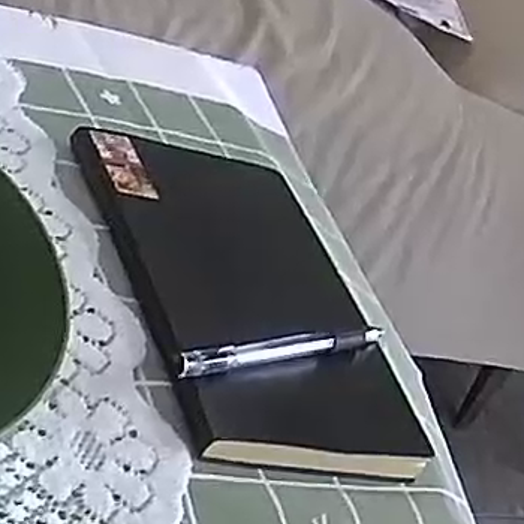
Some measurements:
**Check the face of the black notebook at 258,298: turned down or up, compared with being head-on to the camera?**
Up

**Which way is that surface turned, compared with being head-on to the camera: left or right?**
Right

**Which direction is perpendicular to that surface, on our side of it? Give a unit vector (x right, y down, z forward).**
[0.49, -0.72, -0.49]

